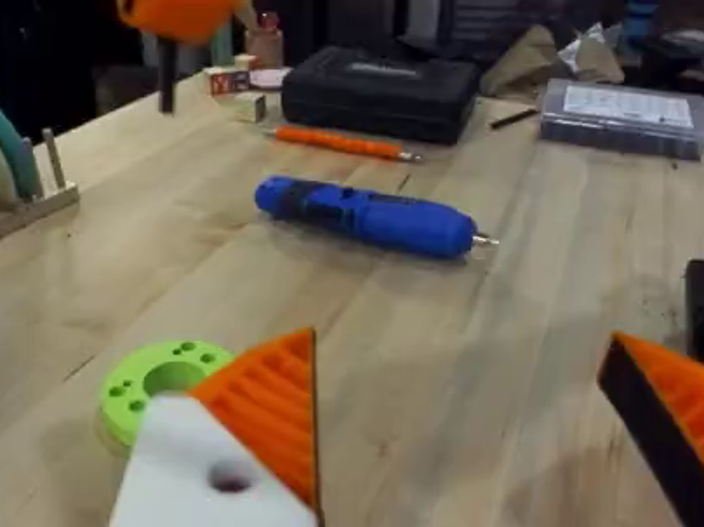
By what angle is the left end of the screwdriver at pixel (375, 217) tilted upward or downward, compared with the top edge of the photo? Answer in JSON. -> {"direction": "up", "degrees": 12}
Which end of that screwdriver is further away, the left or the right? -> the left end
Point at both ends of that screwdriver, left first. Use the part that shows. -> (256, 191) and (497, 244)
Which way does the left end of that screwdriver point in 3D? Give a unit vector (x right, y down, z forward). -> (-0.91, -0.23, 0.35)
